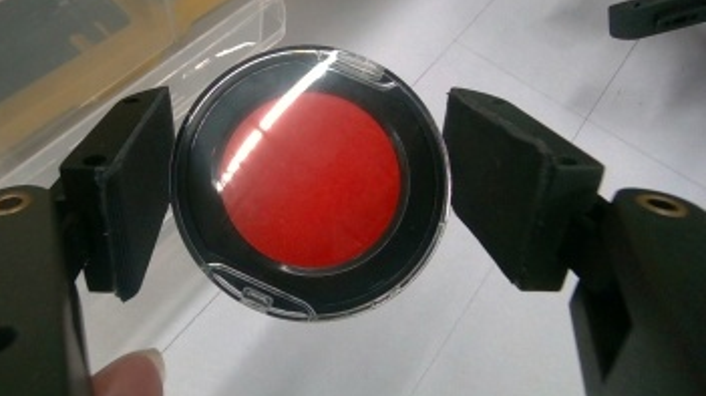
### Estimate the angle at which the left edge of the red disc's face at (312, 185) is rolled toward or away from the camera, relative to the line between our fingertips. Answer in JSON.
{"direction": "away", "degrees": 1}

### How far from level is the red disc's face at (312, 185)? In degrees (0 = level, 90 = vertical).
17°

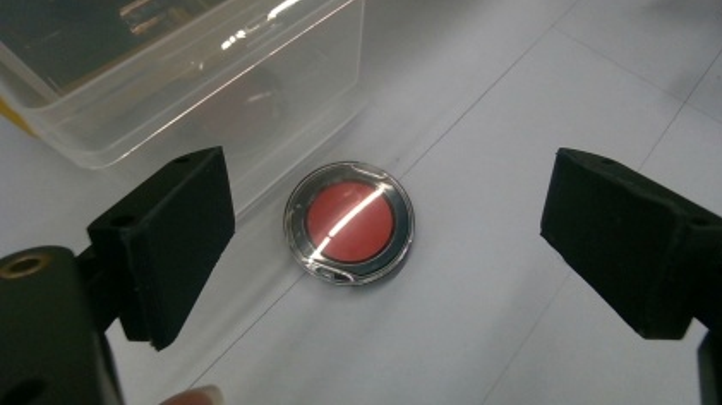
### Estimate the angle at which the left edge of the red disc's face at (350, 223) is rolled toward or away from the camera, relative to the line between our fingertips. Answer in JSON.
{"direction": "toward", "degrees": 1}

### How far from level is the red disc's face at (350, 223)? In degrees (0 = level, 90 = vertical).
4°

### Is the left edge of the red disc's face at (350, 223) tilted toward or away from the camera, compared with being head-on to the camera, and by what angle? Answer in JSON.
{"direction": "none", "degrees": 0}

